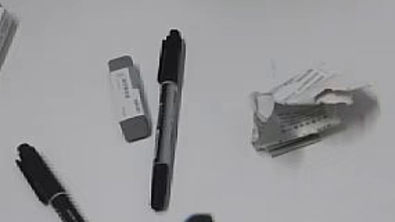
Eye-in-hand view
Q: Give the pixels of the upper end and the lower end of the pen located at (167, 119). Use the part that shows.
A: (174, 29) and (159, 210)
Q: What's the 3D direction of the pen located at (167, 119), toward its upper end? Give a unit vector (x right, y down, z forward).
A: [0.04, -0.79, 0.62]
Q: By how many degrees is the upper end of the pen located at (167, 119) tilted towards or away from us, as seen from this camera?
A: Away by 38 degrees.
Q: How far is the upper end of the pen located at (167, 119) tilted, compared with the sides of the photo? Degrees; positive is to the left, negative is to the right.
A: -5
